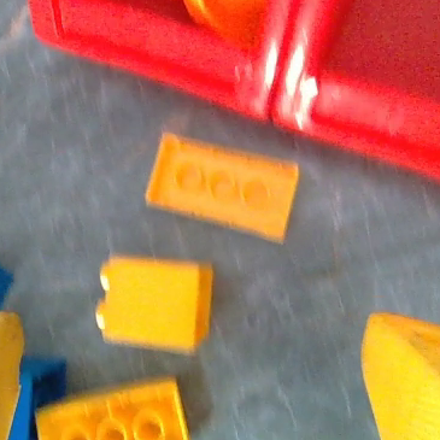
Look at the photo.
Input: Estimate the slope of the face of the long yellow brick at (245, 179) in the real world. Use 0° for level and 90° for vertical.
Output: 3 degrees
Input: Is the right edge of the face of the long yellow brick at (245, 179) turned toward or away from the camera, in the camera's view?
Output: Toward the camera
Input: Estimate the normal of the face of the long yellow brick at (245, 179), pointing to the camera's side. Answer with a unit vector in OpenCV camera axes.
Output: (-0.20, -0.01, -0.98)
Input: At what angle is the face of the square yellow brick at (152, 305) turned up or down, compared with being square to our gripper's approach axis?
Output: Up by 36 degrees
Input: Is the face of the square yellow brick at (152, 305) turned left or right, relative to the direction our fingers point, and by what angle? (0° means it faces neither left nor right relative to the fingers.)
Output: Left by 17 degrees
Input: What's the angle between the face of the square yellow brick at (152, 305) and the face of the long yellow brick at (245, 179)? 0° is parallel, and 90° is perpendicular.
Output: 3 degrees
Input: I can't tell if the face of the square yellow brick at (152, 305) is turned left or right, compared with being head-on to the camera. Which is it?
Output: Left
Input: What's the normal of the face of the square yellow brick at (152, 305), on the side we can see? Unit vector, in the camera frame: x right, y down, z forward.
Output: (-0.18, -0.05, -0.98)
